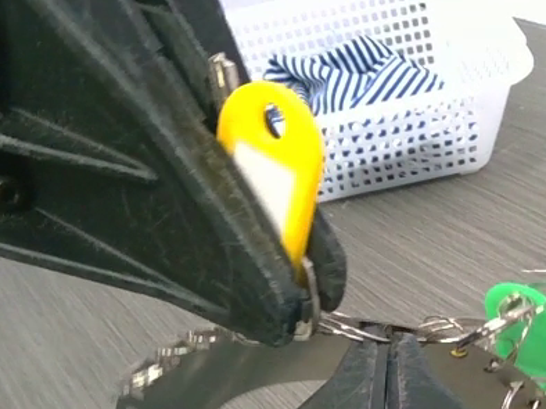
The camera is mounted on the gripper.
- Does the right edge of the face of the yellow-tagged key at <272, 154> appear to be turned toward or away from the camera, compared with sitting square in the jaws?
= toward
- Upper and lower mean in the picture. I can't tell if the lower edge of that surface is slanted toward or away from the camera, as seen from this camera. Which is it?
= away
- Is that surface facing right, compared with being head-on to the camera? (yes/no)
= no
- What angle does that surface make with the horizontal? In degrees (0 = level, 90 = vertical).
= 67 degrees
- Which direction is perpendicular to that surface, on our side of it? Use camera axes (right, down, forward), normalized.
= x=-0.69, y=0.26, z=-0.68
